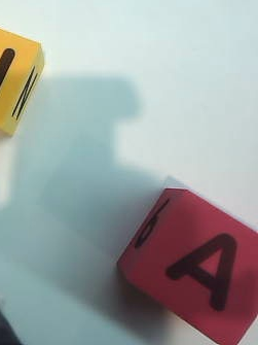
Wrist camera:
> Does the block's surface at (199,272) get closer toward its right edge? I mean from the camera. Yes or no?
no
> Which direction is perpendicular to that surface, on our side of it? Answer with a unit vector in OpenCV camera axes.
x=0.09, y=-0.01, z=-1.00
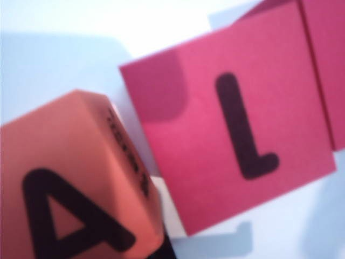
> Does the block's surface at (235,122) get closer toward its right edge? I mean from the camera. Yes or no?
no
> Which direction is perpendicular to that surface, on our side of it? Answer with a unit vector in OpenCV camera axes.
x=0.13, y=0.15, z=-0.98
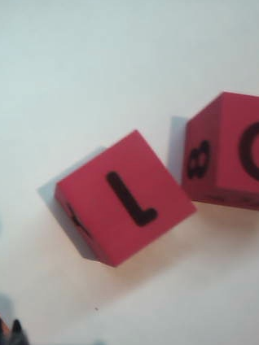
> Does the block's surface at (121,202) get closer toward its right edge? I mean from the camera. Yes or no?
no
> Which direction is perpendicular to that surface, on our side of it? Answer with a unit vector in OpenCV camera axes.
x=0.20, y=-0.18, z=-0.96
